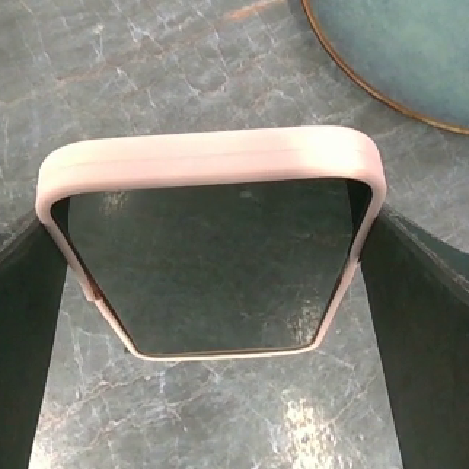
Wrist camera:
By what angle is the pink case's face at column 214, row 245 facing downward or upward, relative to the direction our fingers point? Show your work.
Normal (right, down, forward): [0.04, 0.91, -0.41]
Fingers: [-0.02, -0.86, 0.51]
Result: Downward by 6 degrees.
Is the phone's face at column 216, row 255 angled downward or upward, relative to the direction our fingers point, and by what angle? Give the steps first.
Normal (right, down, forward): [0.04, 0.91, -0.41]
Fingers: [-0.02, -0.86, 0.51]
Result: Downward by 6 degrees.
